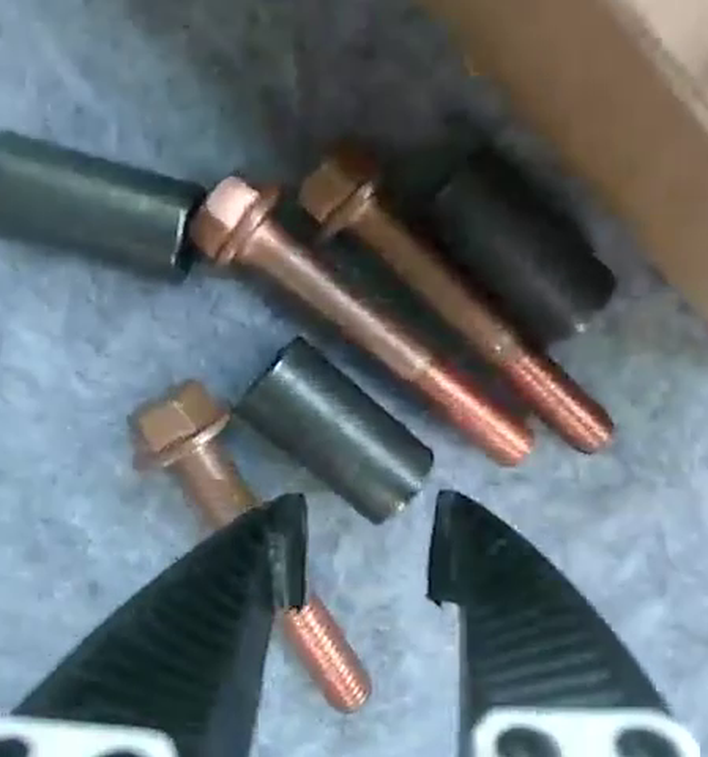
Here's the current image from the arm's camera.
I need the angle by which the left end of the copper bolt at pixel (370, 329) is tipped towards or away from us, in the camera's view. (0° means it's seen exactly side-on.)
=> Towards us by 9°.
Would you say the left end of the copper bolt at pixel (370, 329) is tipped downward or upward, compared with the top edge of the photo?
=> Upward.
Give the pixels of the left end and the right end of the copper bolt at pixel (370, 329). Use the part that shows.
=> (205, 200) and (528, 453)
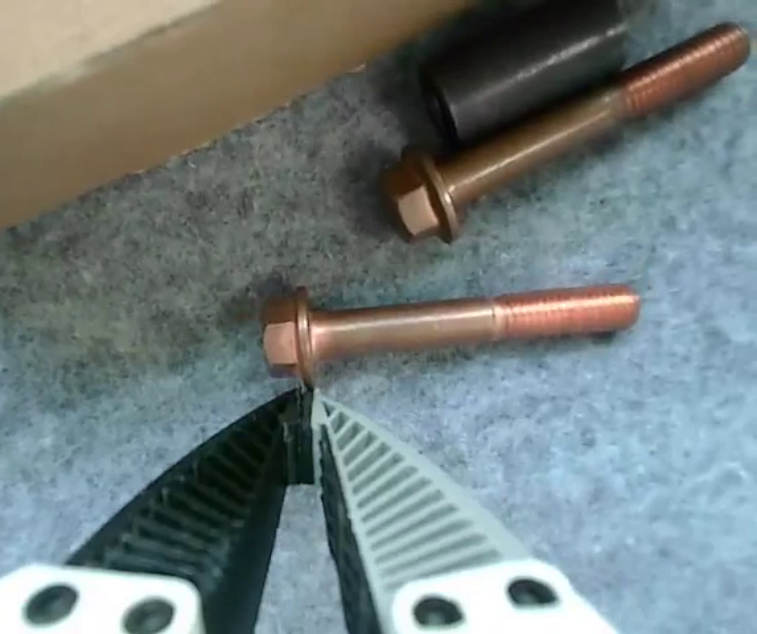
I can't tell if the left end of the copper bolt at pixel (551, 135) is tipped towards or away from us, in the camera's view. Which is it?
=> Towards us.
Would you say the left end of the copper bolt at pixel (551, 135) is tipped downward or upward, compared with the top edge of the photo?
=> Downward.
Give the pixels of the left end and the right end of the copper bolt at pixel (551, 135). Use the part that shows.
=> (394, 214) and (749, 38)
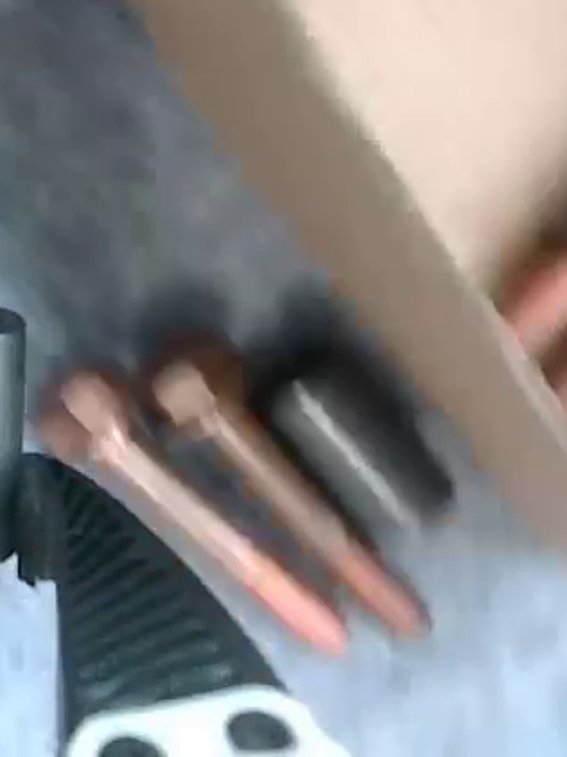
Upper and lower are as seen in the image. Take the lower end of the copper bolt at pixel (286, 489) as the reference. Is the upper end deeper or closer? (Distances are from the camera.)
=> Closer.
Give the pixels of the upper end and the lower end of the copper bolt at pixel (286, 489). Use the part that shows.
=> (173, 360) and (416, 638)
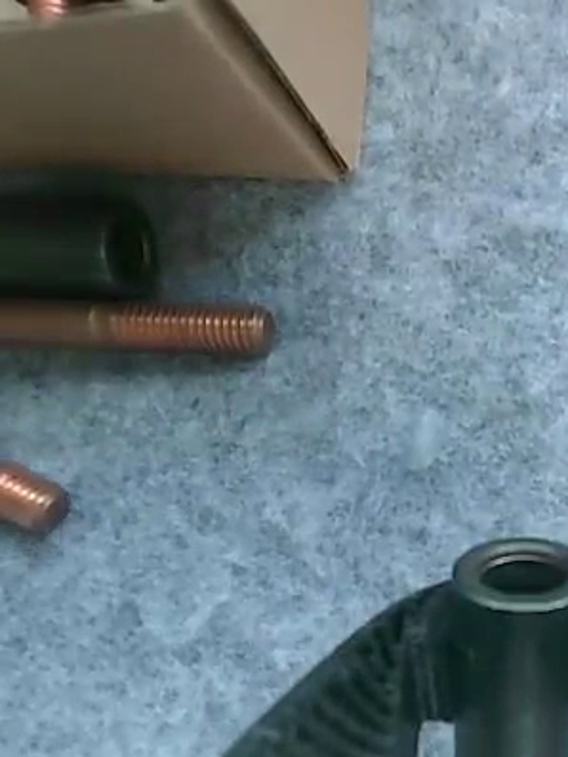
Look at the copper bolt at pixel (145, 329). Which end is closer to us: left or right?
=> The right end.
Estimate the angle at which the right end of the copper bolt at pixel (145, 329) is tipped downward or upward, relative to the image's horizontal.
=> Downward by 4°.
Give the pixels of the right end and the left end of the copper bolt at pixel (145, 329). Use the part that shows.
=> (275, 337) and (0, 320)
